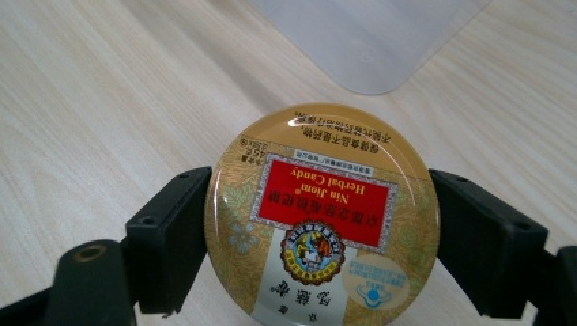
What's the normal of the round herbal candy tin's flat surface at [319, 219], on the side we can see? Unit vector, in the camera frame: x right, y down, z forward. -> [0.00, -0.21, -0.98]
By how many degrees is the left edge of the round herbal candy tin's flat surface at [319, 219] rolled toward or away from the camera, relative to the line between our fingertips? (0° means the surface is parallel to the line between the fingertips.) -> 0 degrees
